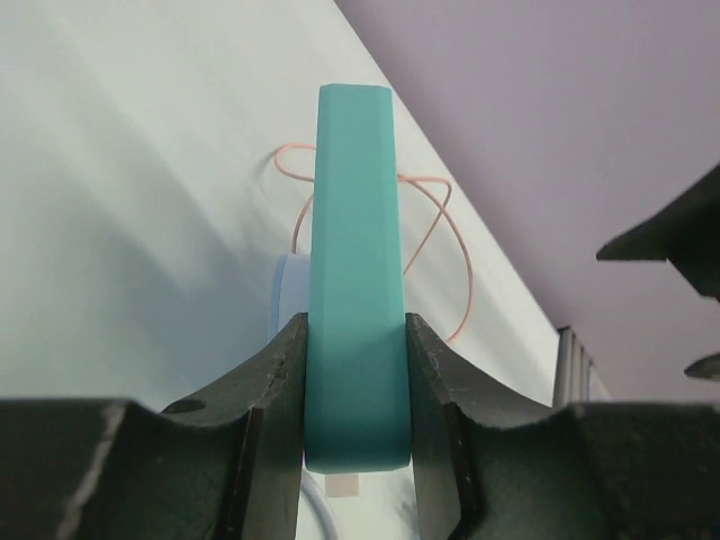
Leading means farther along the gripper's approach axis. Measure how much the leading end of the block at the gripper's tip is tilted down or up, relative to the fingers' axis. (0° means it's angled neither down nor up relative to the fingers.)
10 degrees up
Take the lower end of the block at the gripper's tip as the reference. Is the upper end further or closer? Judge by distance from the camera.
further
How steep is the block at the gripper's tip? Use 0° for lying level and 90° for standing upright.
3 degrees
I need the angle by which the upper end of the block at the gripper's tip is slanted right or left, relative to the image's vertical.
0 degrees
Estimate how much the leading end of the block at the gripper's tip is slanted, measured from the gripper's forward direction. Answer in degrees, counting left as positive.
0
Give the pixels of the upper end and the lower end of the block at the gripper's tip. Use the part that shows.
(356, 85) and (356, 473)
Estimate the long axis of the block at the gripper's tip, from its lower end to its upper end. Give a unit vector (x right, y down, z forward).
[0.00, -0.88, 0.48]
